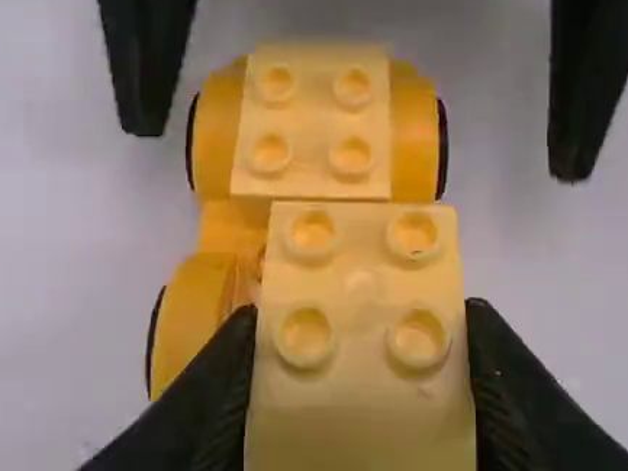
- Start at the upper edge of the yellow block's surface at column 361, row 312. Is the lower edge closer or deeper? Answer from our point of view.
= Closer
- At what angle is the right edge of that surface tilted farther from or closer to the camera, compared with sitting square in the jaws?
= 0°
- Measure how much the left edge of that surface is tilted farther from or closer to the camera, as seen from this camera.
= 0°
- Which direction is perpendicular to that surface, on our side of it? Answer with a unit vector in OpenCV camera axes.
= x=-0.07, y=-0.48, z=-0.87
